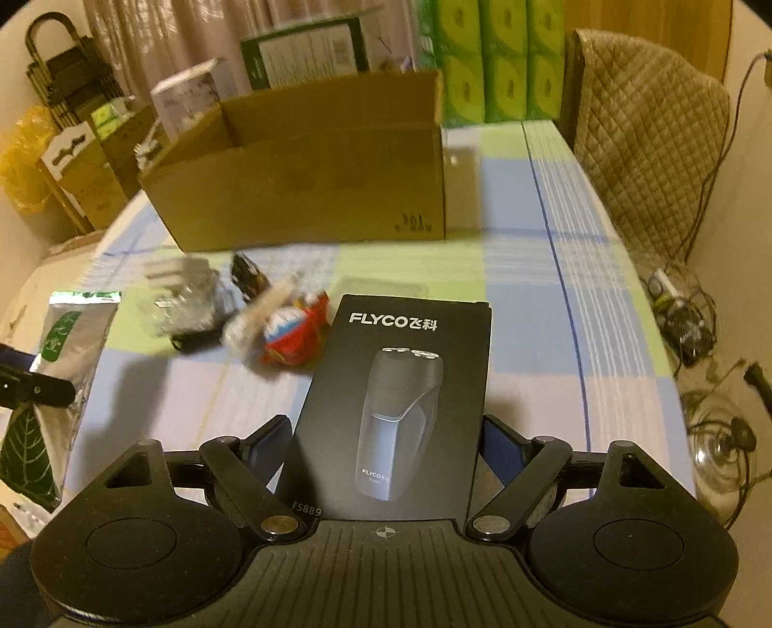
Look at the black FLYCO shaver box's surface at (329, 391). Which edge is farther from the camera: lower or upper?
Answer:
The upper edge
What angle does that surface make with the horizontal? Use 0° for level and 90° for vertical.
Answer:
4 deg
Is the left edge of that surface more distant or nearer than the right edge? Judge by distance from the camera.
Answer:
More distant
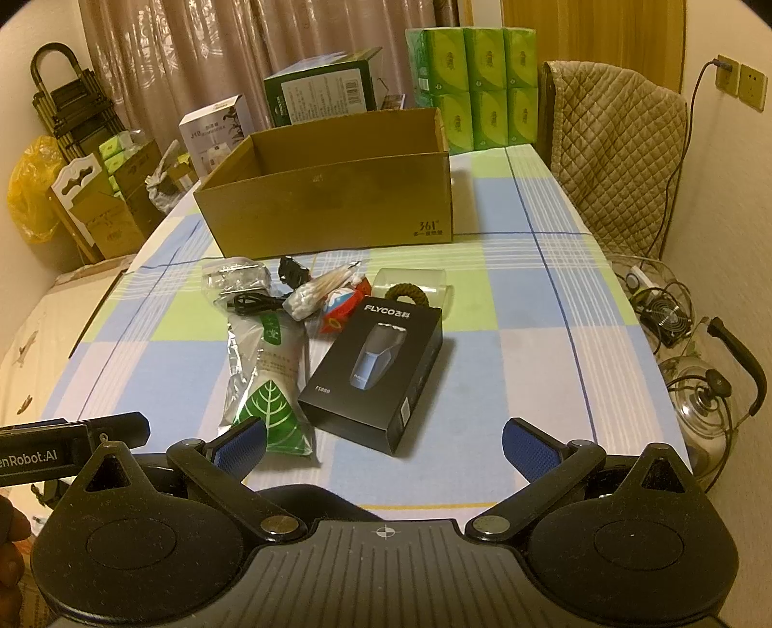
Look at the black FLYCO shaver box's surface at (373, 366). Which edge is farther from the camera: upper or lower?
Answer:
The upper edge
